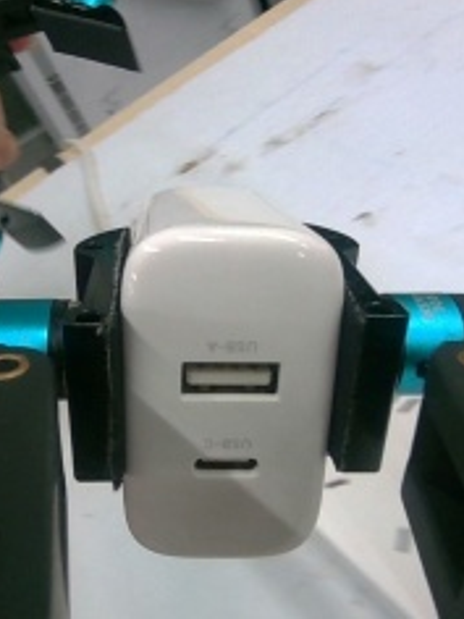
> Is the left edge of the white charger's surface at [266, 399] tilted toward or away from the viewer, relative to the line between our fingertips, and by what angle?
Away by 1°
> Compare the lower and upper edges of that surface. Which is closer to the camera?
Upper
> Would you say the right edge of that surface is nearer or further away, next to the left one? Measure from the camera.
Further away
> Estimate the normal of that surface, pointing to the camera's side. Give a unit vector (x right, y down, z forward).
(0.10, 0.30, -0.95)
